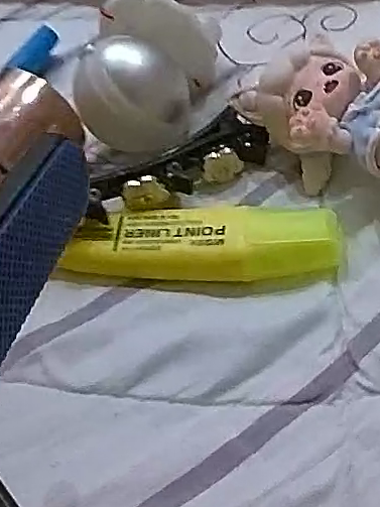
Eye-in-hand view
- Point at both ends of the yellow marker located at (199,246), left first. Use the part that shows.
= (58,246) and (341,237)
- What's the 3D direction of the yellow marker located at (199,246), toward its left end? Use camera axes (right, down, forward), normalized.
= [-0.96, 0.05, 0.29]
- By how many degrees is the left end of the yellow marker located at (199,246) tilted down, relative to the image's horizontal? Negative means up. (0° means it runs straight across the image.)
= 2
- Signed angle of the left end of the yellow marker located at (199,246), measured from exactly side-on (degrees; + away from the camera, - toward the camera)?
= 17
